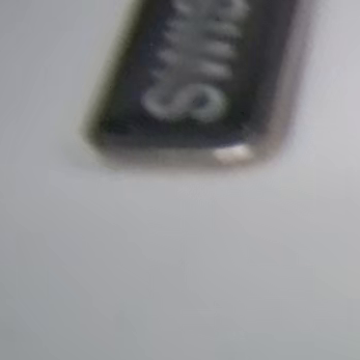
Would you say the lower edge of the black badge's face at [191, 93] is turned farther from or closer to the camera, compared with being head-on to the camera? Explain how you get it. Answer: Normal (right, down, forward): (-0.44, -0.76, -0.48)
Result: closer to the camera
